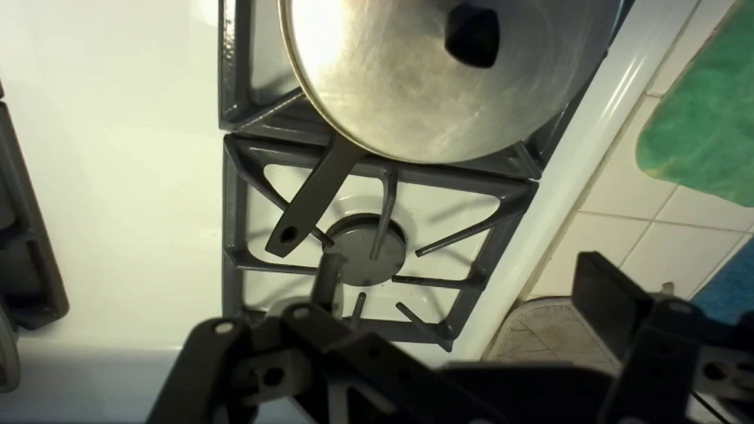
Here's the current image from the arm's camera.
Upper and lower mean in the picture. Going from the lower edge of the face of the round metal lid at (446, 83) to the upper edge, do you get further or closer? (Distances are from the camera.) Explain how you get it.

Normal (right, down, forward): x=0.04, y=0.64, z=-0.77
Result: closer

